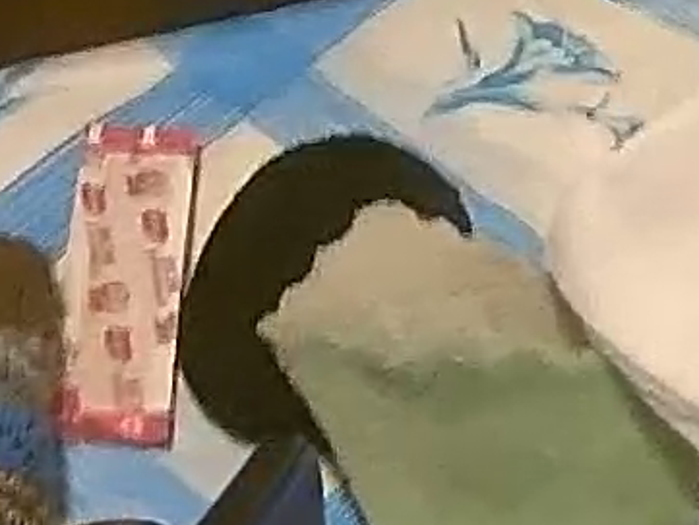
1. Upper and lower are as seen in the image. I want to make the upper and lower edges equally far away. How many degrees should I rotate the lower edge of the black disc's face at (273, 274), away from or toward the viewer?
Turn it 30° away from the viewer.
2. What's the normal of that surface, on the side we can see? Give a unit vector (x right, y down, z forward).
x=0.01, y=-0.50, z=-0.87
